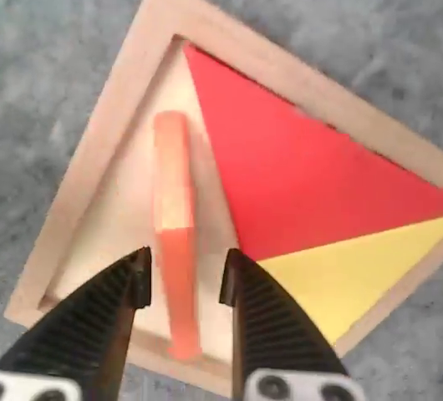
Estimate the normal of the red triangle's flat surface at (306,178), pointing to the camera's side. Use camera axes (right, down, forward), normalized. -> [0.04, 0.49, -0.87]
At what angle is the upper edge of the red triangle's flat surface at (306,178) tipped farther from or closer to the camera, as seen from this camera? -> 27 deg closer.
